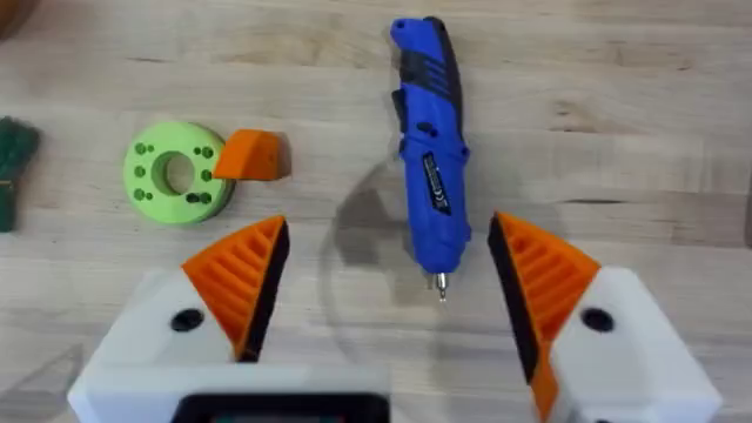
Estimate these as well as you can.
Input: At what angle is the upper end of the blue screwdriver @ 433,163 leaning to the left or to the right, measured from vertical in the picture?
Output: left by 2°
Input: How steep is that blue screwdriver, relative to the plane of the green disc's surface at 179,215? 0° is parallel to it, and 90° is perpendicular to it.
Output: 2°
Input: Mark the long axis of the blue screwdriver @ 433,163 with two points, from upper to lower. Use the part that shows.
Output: 428,15 and 437,301
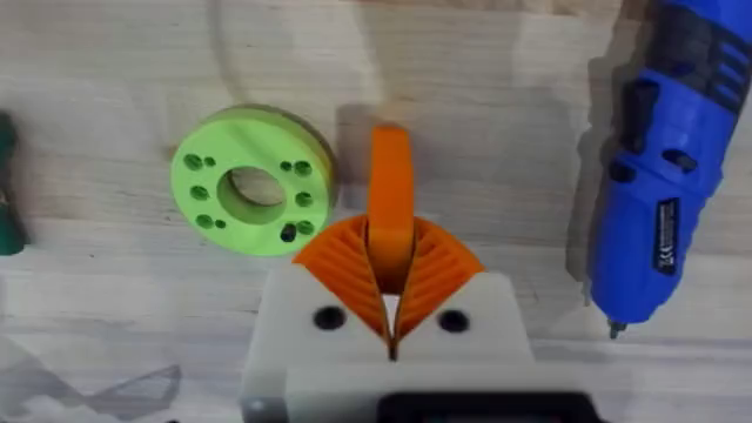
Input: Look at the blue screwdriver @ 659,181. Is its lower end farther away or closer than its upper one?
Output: farther away
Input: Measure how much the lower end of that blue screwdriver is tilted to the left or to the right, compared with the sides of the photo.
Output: left by 18°
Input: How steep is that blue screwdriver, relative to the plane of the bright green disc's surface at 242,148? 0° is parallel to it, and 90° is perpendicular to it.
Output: 2°
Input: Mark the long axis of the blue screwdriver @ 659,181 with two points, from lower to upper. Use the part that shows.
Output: 609,337 and 717,0
